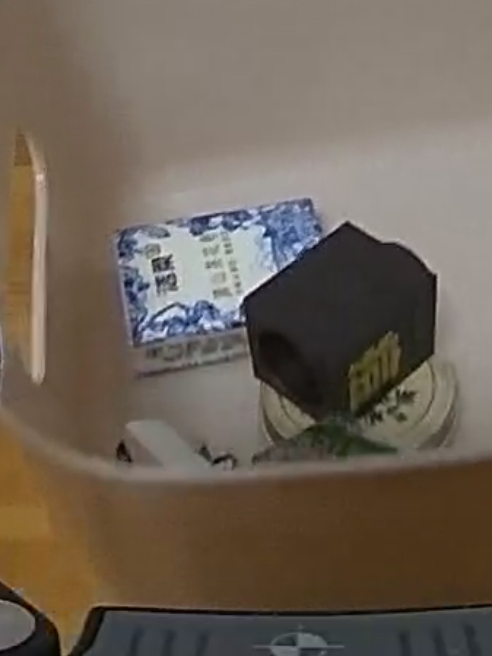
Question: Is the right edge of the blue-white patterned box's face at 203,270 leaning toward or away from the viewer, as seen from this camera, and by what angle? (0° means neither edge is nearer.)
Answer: 5° toward

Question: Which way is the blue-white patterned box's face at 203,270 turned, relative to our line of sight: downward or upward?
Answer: Up

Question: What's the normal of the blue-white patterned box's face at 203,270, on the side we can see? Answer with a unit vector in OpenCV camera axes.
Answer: (-0.04, -0.61, -0.79)

